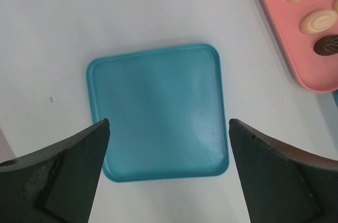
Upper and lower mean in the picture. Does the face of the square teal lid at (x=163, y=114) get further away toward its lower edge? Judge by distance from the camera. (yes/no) Yes
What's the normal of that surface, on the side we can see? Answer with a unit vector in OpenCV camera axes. (-0.10, 0.23, -0.97)
